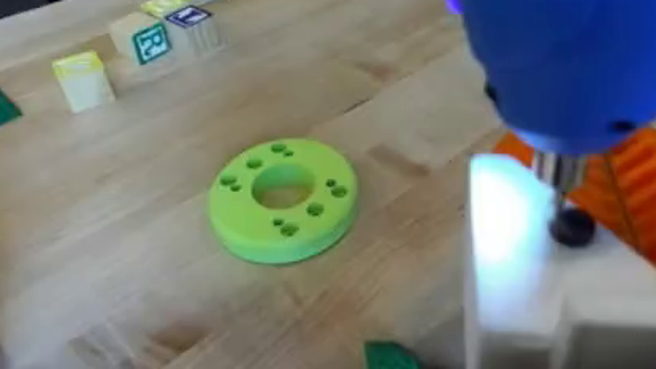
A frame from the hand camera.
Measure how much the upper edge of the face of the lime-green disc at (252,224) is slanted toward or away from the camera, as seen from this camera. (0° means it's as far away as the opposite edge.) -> 38 deg away
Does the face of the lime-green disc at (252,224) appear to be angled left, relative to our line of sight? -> Yep
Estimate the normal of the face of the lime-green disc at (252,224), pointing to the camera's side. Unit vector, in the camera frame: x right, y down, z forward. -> (-0.10, -0.66, -0.75)
